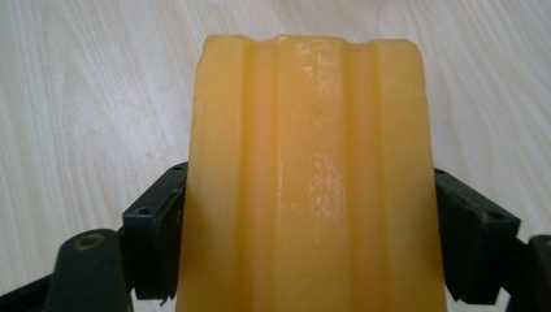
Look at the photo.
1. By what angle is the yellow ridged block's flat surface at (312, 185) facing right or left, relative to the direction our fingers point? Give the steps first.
Normal (right, down, forward): (0.00, -0.20, -0.98)
Fingers: (-0.01, -0.31, 0.95)
Result: 0°
